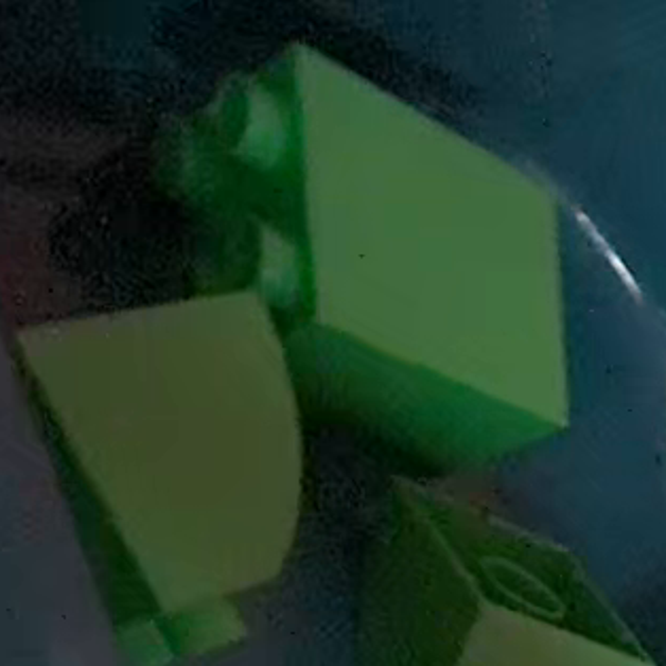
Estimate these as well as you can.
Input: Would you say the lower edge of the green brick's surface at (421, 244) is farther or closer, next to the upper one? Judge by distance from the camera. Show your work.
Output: Normal (right, down, forward): x=0.55, y=-0.28, z=-0.79
Result: Closer.
